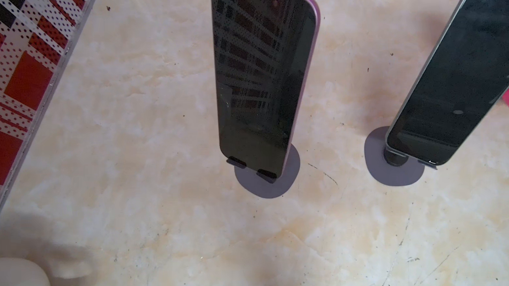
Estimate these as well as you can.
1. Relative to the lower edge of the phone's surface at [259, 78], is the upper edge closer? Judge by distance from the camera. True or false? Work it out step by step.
Normal (right, down, forward): x=-0.44, y=0.56, z=-0.70
Result: True
